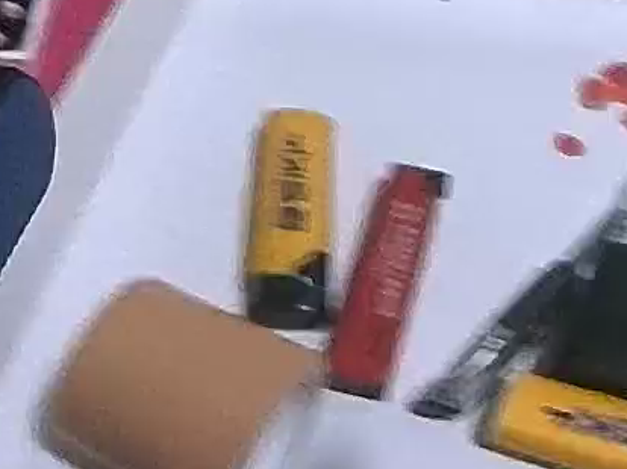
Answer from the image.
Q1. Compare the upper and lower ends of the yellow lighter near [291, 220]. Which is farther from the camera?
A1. upper

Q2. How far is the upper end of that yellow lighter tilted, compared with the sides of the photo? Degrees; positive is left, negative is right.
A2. -3

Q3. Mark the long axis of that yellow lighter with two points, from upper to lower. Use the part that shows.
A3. [297, 109] and [285, 331]

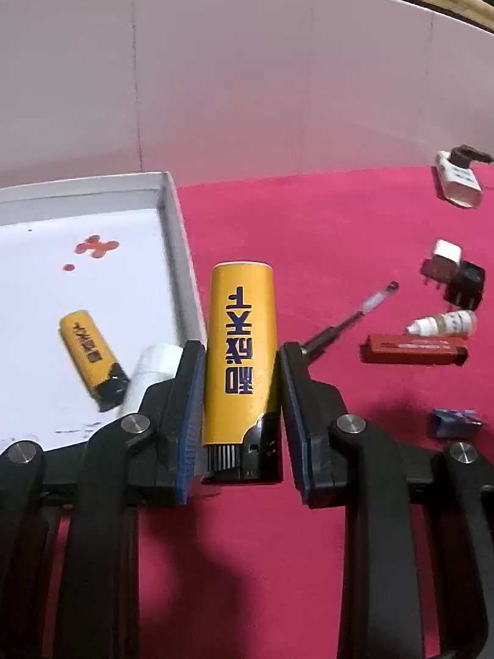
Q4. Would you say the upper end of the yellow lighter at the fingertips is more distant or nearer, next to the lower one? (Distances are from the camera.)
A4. more distant

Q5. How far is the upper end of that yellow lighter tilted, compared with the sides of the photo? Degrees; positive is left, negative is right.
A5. 0

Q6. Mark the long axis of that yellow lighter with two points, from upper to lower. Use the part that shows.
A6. [240, 262] and [239, 483]

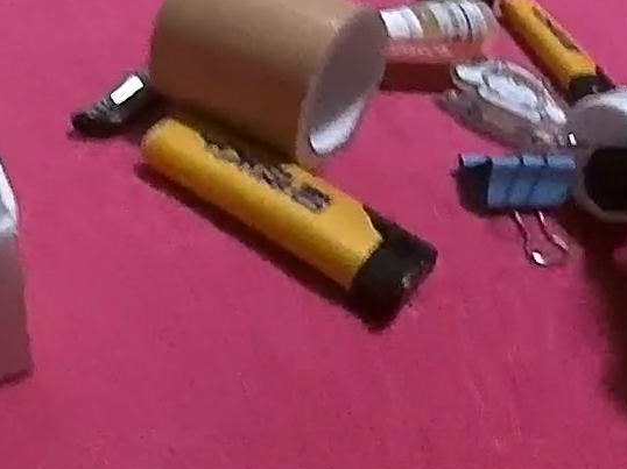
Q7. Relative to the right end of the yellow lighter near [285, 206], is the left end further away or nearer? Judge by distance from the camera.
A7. further away

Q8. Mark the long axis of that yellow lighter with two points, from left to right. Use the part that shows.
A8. [149, 127] and [417, 291]

